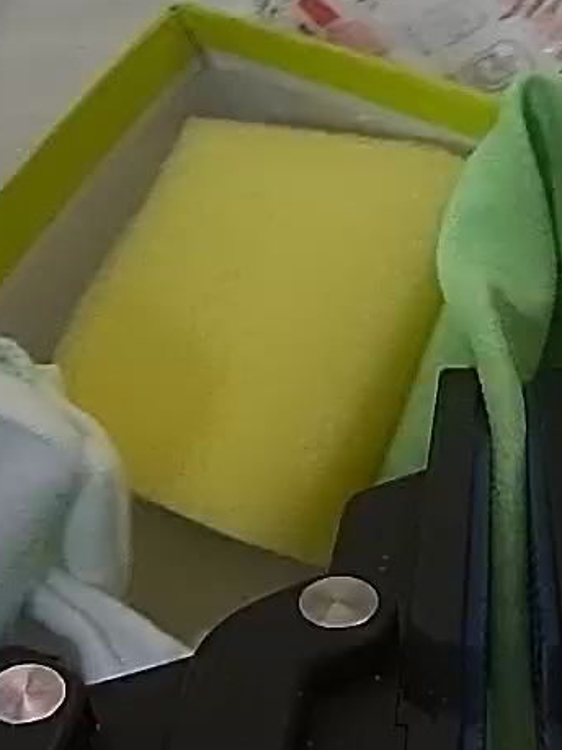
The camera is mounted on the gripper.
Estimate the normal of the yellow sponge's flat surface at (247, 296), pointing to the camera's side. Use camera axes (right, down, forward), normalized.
(-0.42, -0.39, -0.82)
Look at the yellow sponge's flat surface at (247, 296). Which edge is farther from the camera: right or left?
Left.
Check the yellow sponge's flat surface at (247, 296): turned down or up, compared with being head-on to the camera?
Up.
